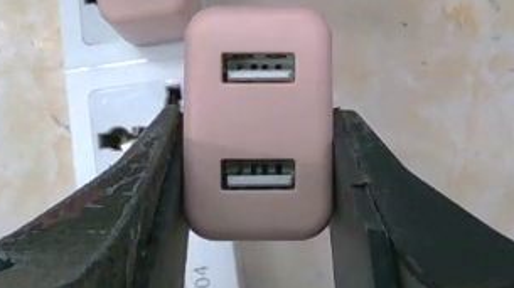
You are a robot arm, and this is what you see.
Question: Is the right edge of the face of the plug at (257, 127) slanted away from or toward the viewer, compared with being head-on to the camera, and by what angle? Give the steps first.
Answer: Normal (right, down, forward): (-0.02, 0.01, -1.00)
Result: 1° toward the viewer.

